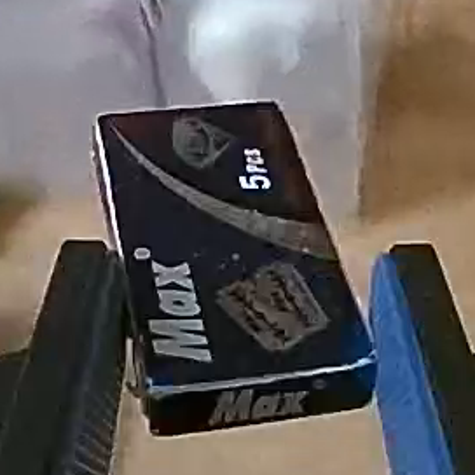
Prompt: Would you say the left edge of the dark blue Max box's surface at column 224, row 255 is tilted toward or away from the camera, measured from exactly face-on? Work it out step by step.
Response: Normal (right, down, forward): x=0.12, y=-0.65, z=-0.75
Result: Toward the camera.

